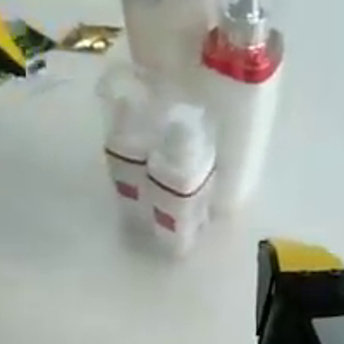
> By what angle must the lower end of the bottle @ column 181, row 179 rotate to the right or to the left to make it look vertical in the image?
turn it 5 degrees right
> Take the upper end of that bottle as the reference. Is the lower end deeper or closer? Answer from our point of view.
deeper
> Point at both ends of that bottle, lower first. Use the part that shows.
column 172, row 255 and column 185, row 104
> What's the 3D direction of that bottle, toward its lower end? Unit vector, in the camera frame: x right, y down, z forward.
[-0.03, 0.73, 0.69]
